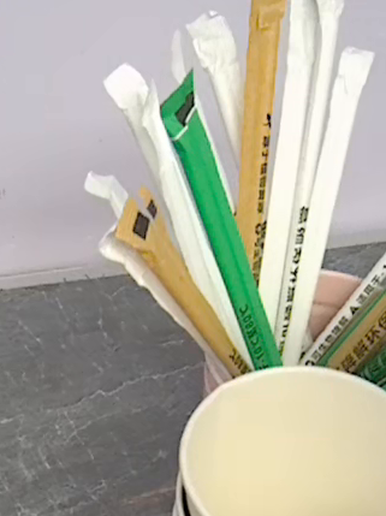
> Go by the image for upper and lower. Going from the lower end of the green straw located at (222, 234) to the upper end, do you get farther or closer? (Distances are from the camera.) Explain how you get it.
Ends: upper (170, 85); lower (270, 367)
Axis, lower to upper (right, down, forward): (-0.36, -0.75, -0.56)
Result: closer
